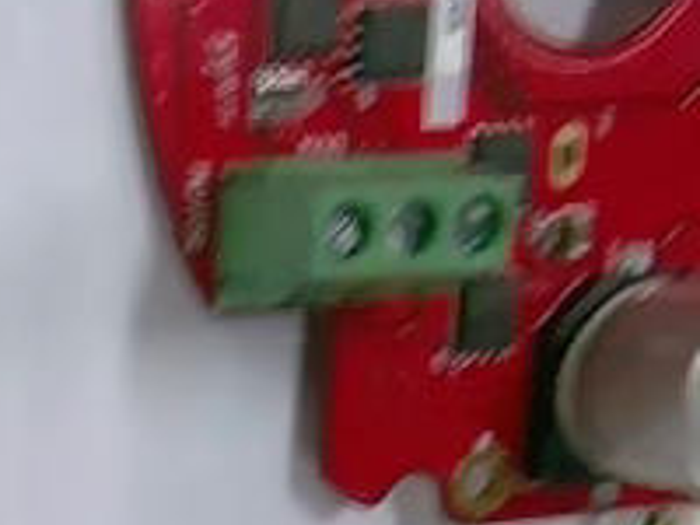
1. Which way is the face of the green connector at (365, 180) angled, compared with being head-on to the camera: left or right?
Right.
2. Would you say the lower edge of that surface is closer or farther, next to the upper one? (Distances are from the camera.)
Closer.
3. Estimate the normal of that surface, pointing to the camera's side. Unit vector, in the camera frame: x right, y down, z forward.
[0.61, -0.09, -0.79]
